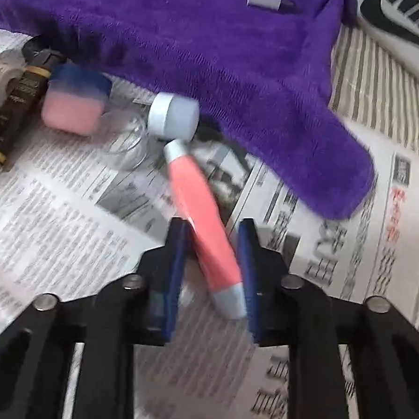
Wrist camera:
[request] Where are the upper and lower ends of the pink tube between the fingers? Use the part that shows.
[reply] 174,140 and 238,319
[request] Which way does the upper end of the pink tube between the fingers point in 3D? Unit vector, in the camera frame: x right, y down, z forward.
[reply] (-0.33, -0.88, 0.35)
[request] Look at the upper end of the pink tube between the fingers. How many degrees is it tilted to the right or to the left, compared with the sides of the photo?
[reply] to the left by 20 deg
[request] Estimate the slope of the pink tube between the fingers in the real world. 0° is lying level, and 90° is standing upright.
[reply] 3 deg
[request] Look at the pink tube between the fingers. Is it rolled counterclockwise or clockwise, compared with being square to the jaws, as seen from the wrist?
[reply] counterclockwise
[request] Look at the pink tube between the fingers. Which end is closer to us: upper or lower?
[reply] the lower end
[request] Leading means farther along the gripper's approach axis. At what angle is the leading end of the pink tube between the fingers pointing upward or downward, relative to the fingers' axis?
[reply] upward by 42 deg
